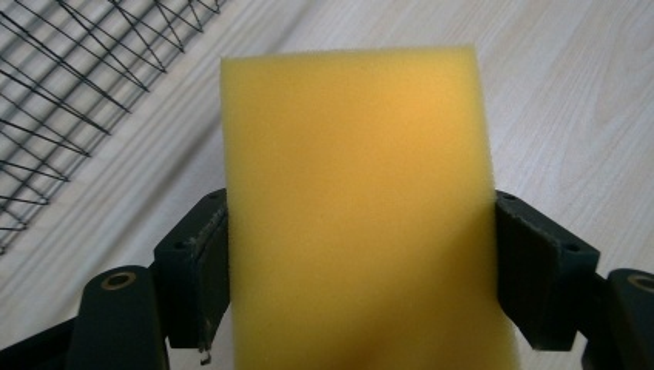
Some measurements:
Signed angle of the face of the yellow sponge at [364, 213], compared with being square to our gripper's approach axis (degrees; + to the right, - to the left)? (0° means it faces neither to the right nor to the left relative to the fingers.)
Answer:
2
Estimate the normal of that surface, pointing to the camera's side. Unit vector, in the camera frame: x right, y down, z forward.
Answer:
(0.03, -0.04, -1.00)
